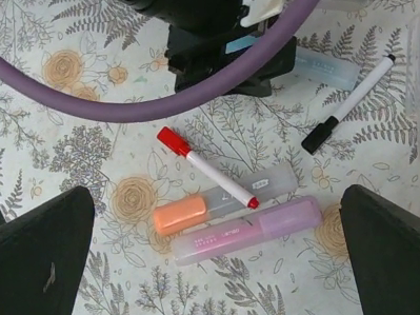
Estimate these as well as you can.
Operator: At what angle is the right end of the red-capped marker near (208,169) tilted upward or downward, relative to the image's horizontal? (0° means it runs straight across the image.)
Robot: 38° downward
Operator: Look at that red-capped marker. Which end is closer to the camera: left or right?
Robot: the right end
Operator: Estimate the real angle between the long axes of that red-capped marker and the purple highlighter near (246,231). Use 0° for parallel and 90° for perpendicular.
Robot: 56°
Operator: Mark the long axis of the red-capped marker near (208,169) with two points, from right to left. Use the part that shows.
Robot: (257,207) and (160,131)
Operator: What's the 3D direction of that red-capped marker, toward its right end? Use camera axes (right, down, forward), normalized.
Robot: x=0.71, y=0.55, z=-0.43
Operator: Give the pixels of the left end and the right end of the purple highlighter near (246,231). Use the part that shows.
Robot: (173,254) and (319,208)
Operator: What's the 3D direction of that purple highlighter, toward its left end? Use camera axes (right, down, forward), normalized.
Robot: x=-0.93, y=0.32, z=0.19
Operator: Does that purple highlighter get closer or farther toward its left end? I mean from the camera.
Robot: farther
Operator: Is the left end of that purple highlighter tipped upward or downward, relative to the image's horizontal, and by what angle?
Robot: 18° downward
